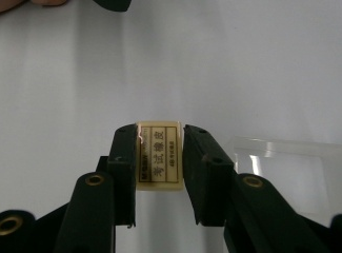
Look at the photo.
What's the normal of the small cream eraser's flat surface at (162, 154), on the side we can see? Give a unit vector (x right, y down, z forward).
x=0.04, y=-0.31, z=-0.95

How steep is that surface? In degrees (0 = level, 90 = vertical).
6 degrees

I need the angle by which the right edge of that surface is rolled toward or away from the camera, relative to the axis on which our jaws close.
6 degrees toward

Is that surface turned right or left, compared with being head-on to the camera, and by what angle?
0 degrees

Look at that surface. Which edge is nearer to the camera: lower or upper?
lower

